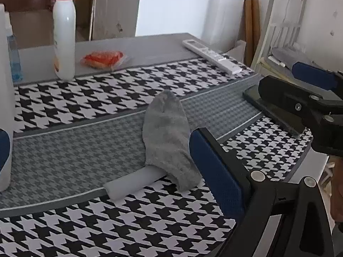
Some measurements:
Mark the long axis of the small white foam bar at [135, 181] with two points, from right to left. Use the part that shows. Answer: [163, 167] and [107, 194]
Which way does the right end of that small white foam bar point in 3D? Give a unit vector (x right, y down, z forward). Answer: [0.72, -0.34, 0.61]
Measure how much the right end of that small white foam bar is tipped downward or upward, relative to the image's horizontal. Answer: up by 26°
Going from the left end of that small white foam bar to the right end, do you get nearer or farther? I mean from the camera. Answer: farther
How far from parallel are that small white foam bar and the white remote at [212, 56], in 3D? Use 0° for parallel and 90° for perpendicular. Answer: 85°
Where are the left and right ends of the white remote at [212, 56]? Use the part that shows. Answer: [183, 39] and [240, 74]
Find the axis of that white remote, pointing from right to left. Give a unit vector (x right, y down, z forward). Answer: [-0.59, -0.65, 0.49]
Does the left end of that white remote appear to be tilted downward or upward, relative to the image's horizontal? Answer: up
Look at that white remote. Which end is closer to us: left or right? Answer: right
